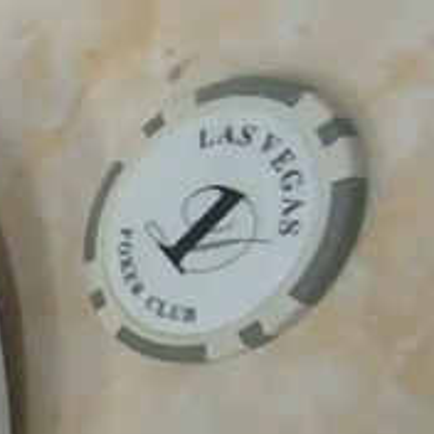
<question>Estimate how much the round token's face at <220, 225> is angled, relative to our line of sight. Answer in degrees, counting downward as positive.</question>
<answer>-9</answer>
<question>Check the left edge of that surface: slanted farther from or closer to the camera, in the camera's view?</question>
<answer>farther from the camera</answer>
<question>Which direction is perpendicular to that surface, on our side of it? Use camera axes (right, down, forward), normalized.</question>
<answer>x=-0.57, y=-0.13, z=-0.81</answer>
